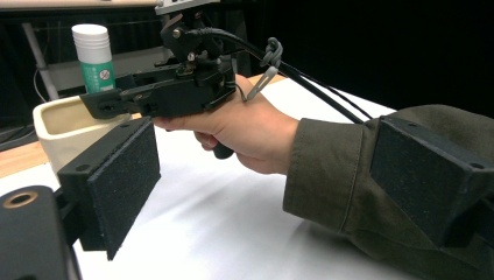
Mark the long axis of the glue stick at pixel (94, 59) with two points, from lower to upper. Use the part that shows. (100, 92) and (87, 23)
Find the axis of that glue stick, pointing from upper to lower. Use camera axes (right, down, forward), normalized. [-0.09, 0.87, 0.48]
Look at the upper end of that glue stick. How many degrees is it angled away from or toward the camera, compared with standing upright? 3 degrees away
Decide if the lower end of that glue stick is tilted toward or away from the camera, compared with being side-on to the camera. away
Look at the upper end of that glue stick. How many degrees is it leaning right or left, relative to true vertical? 5 degrees right
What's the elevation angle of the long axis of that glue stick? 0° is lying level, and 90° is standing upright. 84 degrees
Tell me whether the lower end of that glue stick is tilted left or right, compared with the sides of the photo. right
